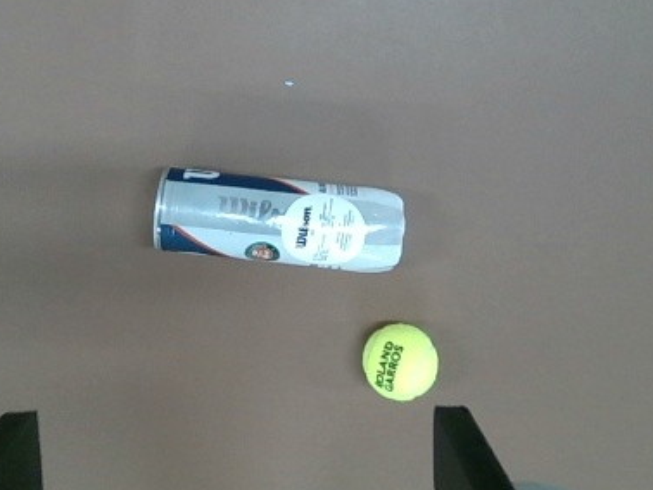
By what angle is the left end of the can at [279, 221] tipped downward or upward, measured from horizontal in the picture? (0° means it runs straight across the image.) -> up by 7°
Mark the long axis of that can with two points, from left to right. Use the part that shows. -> [154, 206] and [404, 235]
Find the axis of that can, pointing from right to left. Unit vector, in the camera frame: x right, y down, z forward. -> (-0.99, -0.11, -0.10)
